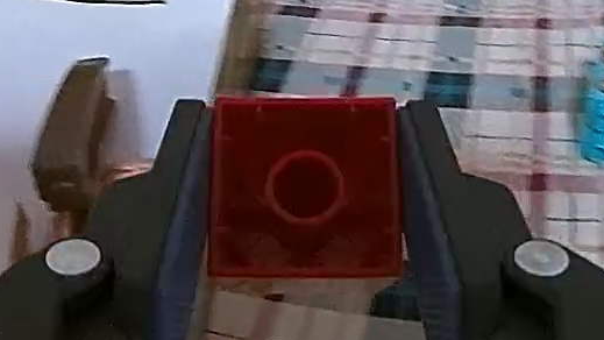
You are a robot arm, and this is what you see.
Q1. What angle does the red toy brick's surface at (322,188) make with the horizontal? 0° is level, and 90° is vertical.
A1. 39°

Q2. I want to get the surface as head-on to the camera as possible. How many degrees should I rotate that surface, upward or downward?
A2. turn it down by 5°

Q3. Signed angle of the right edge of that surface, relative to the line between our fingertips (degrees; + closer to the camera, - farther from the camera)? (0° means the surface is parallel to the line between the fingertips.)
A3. -1

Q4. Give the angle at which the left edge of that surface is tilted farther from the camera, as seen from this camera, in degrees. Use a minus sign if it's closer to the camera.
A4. -3

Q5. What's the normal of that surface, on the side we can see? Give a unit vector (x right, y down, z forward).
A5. (0.03, -0.12, -0.99)

